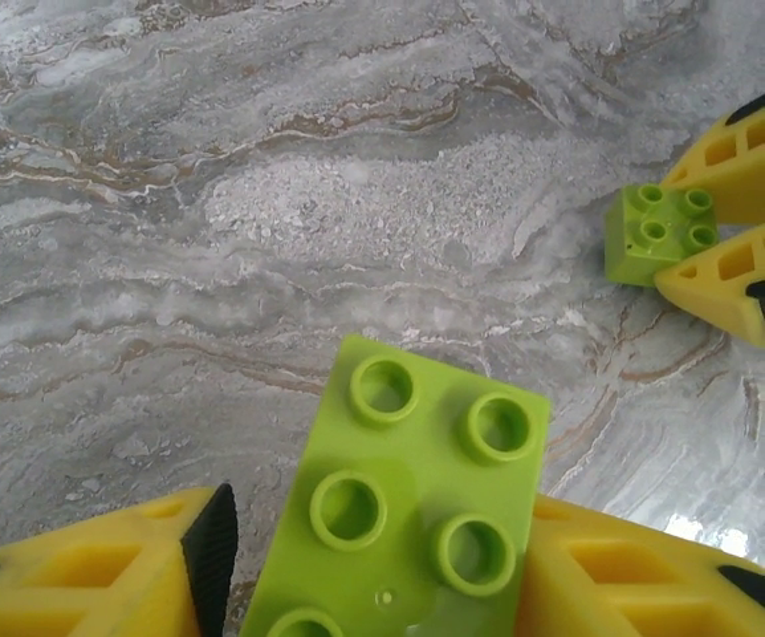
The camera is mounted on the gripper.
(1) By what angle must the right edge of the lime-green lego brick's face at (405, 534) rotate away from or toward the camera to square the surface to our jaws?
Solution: Turn it toward the camera by 3°.
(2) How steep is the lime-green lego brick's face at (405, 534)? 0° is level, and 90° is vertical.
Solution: 4°.
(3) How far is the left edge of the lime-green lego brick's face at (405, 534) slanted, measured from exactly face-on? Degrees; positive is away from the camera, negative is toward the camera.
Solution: -8
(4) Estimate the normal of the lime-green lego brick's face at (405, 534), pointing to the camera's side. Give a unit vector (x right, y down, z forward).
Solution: x=0.10, y=-0.34, z=-0.93
